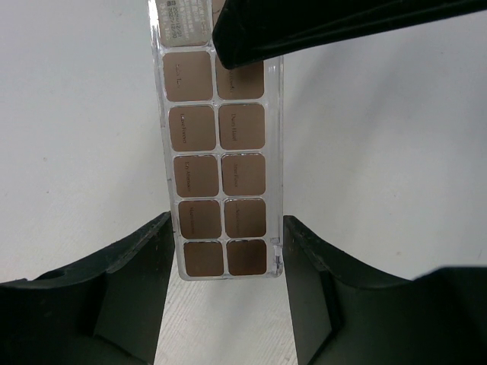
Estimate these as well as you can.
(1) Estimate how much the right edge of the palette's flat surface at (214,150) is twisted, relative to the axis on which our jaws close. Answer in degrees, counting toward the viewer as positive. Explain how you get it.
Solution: Normal (right, down, forward): (0.01, 0.30, -0.95)
Line between the fingertips: (1.00, 0.00, 0.01)
Result: 0
